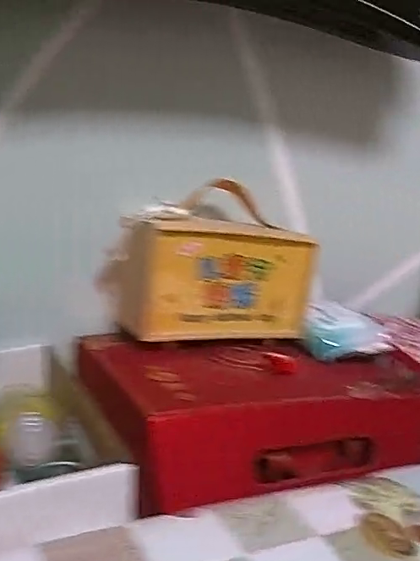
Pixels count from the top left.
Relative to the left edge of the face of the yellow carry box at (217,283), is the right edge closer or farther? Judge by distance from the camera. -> farther
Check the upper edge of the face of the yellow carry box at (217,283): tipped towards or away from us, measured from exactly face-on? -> towards us
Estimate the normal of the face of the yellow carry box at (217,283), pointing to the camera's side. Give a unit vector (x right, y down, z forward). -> [0.42, 0.21, -0.88]
